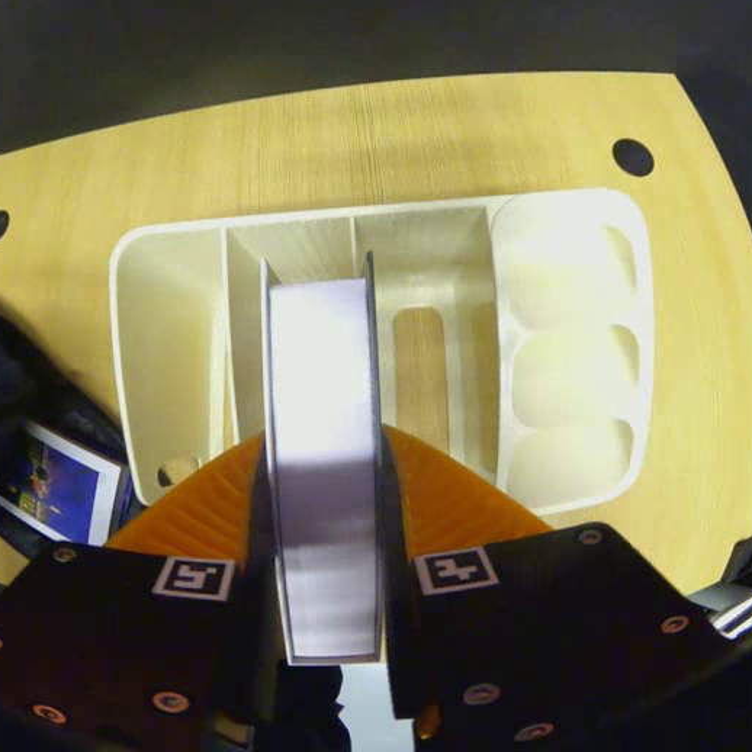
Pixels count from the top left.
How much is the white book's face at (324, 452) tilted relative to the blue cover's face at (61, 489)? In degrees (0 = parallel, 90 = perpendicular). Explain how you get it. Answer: Normal (right, down, forward): (0.07, -0.11, -0.99)
Other normal: (-0.04, 0.04, -1.00)
Result: 11°.
